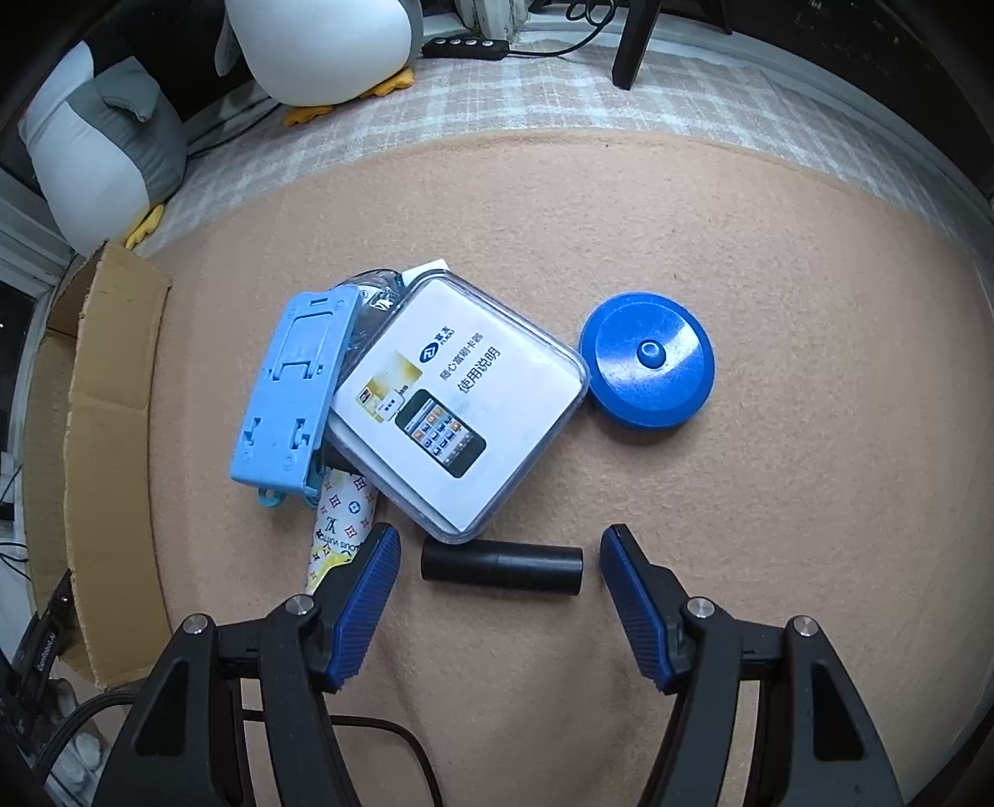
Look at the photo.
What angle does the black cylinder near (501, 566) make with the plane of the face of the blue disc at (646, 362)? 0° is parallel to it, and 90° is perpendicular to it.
1°.
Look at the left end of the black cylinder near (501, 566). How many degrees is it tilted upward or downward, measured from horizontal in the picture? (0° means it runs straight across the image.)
3° up.
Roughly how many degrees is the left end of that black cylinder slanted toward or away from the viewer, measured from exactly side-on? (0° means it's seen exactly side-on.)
6° away.
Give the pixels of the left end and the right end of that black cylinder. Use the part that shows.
(421, 559) and (582, 569)
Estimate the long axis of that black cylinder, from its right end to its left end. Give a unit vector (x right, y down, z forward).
x=-0.99, y=-0.01, z=0.13
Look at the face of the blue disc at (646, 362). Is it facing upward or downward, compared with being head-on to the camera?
Up.
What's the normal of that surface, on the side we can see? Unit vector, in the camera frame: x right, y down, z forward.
x=-0.11, y=-0.20, z=-0.97
